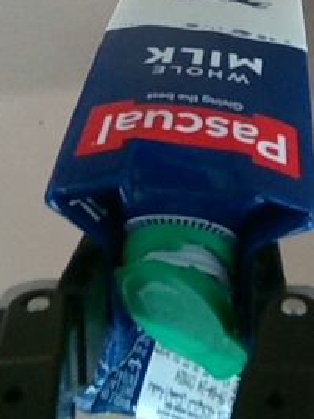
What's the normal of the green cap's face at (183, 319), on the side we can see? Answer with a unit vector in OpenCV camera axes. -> [-0.39, 0.60, -0.70]
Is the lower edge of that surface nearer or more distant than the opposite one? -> More distant
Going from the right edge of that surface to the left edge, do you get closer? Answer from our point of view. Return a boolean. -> False
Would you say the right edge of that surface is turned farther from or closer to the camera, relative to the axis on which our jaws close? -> Closer
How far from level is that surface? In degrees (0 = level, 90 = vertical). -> 17°
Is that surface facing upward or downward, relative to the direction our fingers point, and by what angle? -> Down by 19°
